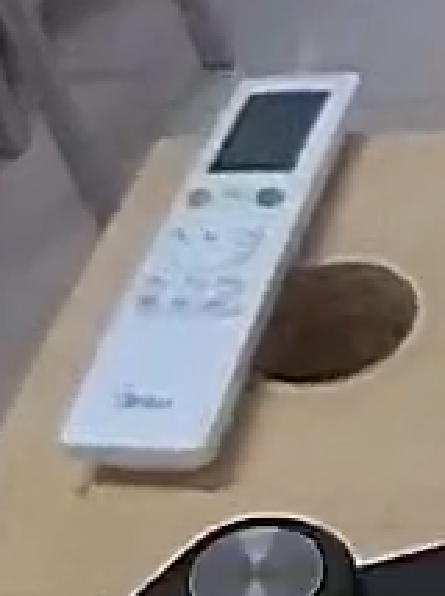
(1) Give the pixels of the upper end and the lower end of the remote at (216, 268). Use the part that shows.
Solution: (321, 56) and (118, 481)
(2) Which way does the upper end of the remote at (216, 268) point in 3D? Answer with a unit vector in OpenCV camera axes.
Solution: (0.32, -0.64, 0.70)
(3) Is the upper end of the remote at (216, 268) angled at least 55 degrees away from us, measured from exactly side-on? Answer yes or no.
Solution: No
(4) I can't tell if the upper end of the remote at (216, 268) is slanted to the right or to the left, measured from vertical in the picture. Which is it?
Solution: To the right
